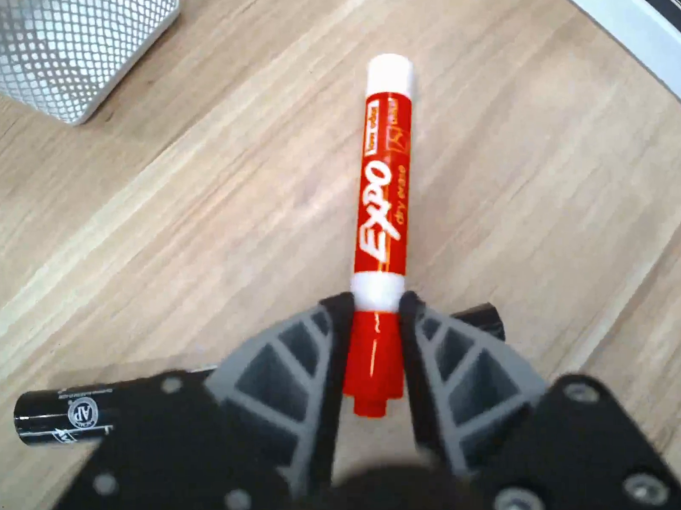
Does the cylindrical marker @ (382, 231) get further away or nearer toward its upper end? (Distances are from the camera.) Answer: Further away
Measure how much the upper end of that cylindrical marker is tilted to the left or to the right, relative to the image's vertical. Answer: Right by 4°
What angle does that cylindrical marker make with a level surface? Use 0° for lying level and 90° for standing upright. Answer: 2°
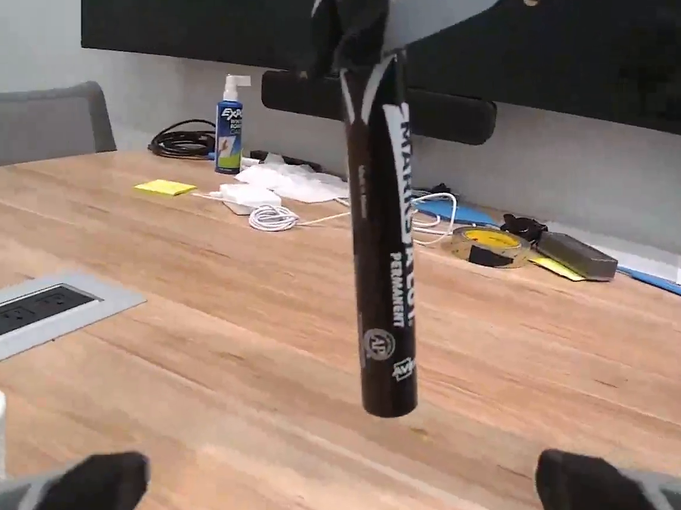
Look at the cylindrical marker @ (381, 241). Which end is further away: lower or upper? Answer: Lower
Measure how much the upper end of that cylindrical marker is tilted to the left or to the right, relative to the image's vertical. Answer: Left by 3°
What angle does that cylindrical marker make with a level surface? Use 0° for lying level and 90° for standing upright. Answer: 79°
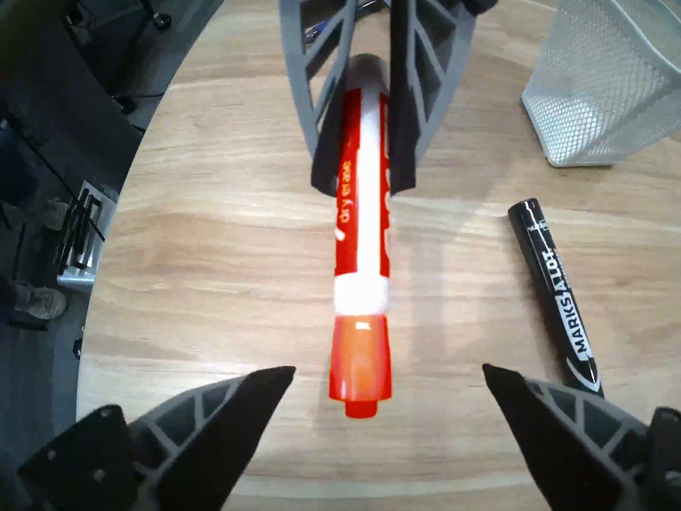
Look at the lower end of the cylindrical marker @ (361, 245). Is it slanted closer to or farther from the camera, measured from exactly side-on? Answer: Closer
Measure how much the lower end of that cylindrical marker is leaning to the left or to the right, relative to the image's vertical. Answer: Left by 1°
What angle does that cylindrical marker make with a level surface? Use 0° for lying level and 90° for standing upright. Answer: 2°
